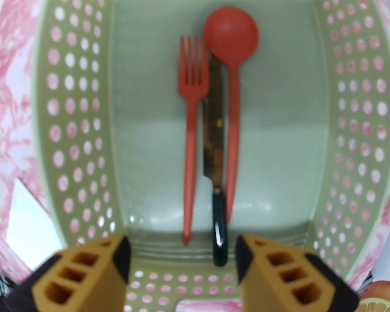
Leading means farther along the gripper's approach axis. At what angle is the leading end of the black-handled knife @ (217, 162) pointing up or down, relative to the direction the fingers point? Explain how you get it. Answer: Ends: upper (208, 57); lower (219, 266)
Axis, lower to upper (right, down, forward): [-0.08, -0.98, -0.19]
Fingers: [-0.05, -0.50, 0.87]
Result: Up by 71°.
